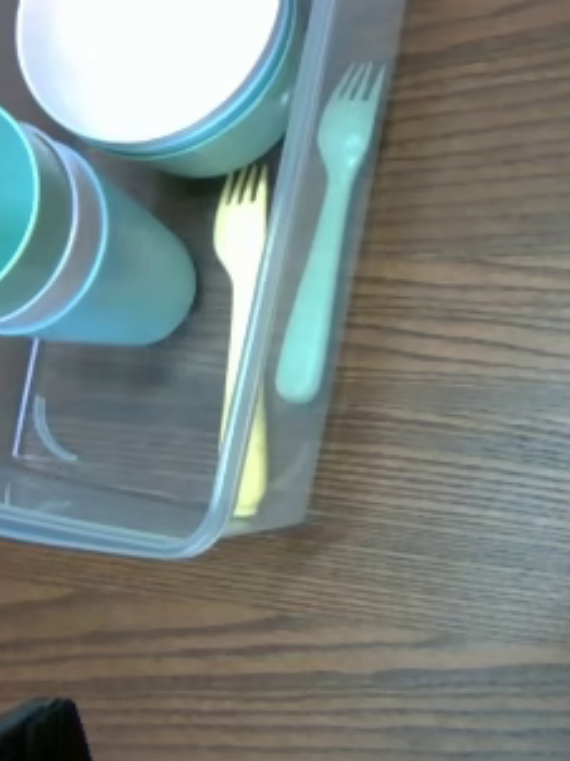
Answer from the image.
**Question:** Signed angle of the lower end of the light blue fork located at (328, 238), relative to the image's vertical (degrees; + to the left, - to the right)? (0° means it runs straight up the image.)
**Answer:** 11

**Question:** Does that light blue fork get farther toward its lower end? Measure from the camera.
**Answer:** No.

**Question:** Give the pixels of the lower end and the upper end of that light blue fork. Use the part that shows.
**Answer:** (295, 403) and (364, 60)

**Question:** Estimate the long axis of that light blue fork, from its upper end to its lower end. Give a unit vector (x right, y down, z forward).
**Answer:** (-0.20, 0.98, -0.08)

